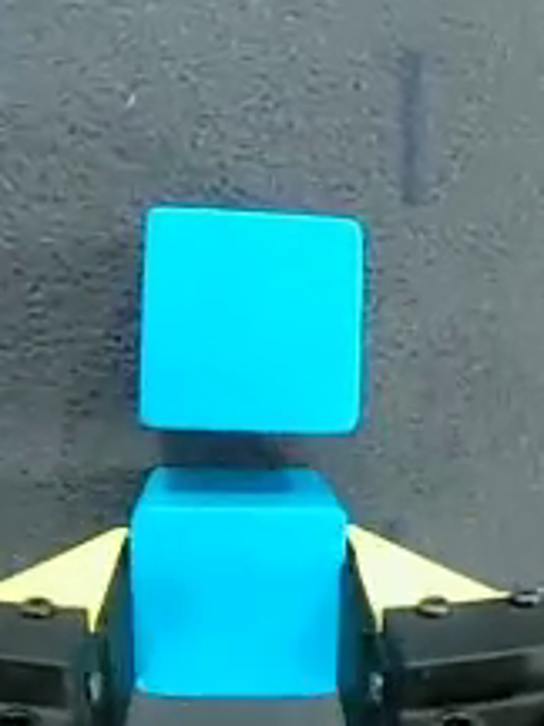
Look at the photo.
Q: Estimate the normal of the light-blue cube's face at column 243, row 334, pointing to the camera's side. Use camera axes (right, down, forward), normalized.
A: x=0.12, y=0.03, z=-0.99
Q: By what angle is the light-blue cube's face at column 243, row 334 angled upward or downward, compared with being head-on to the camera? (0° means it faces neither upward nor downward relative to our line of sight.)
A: 0°
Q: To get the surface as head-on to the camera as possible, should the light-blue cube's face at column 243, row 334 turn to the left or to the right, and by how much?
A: turn it left by 5°
